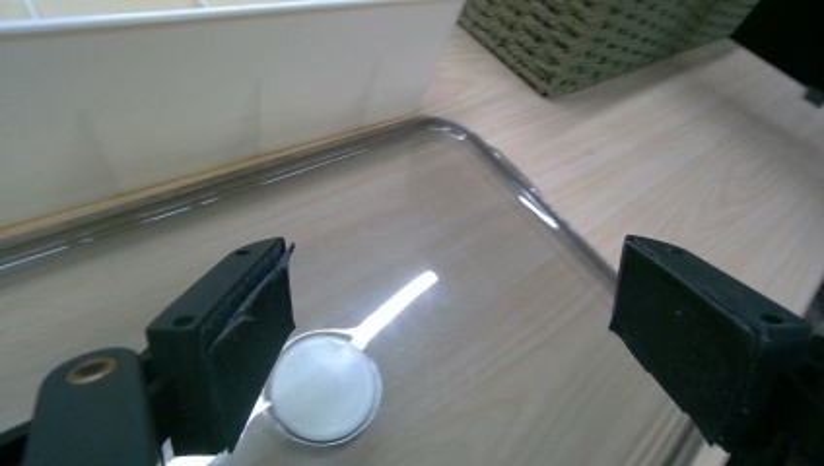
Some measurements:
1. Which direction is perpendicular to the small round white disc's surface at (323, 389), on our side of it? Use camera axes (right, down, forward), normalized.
[0.28, -0.57, -0.77]
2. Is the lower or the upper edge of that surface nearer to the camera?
lower
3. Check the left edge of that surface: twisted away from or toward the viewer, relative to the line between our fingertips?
toward
